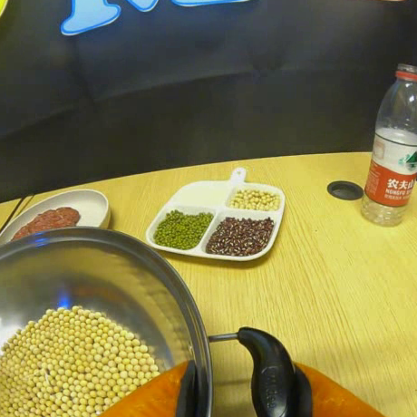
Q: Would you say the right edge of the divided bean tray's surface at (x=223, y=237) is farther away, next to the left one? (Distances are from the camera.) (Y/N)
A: N
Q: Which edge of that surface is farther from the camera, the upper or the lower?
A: The upper edge.
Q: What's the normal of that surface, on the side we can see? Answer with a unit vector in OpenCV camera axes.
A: (-0.17, -0.80, -0.57)
